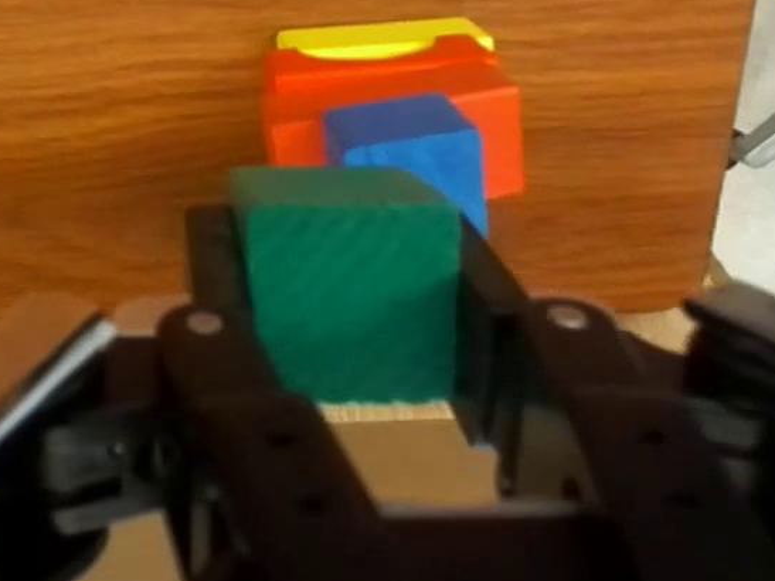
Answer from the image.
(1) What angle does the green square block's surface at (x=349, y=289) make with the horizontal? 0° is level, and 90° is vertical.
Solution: 18 deg
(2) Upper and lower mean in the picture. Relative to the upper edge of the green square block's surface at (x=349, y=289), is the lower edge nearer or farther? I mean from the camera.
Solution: farther
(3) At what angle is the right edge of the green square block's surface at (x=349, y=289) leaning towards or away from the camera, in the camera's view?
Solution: 7 deg away from the camera
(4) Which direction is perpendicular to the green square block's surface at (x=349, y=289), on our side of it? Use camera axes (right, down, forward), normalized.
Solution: x=0.15, y=0.19, z=-0.97
